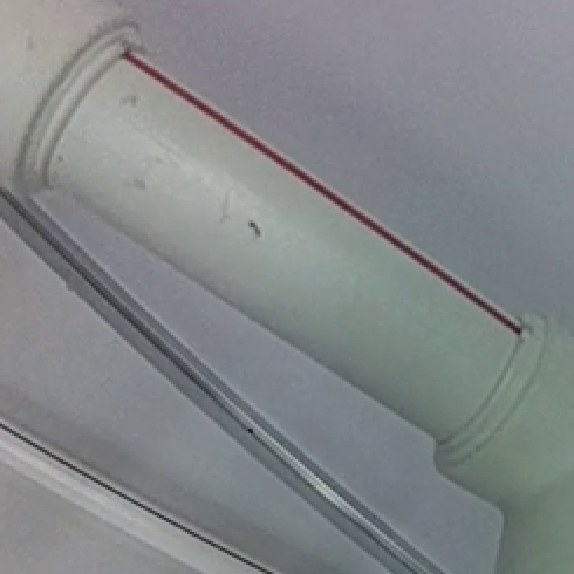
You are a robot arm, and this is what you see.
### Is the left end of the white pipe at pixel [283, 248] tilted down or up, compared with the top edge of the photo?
up

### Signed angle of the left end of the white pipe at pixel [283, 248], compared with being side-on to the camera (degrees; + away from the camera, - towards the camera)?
4

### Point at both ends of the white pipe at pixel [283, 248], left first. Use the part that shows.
[74, 105] and [490, 392]

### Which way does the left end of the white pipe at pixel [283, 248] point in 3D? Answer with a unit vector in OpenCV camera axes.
[-0.82, -0.56, 0.03]

